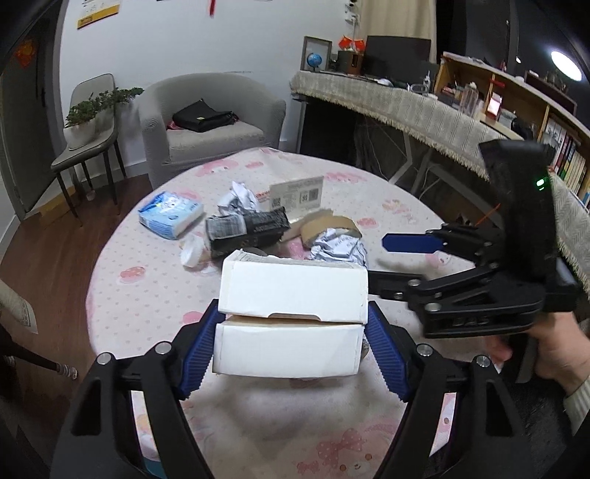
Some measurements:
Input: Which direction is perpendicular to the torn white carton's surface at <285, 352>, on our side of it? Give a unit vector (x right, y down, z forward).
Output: (0.14, -0.28, -0.95)
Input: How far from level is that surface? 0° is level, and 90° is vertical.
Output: 30°
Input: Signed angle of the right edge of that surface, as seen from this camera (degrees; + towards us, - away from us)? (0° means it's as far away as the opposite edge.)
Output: -6
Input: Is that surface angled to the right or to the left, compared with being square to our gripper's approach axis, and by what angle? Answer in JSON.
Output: {"direction": "right", "degrees": 8}
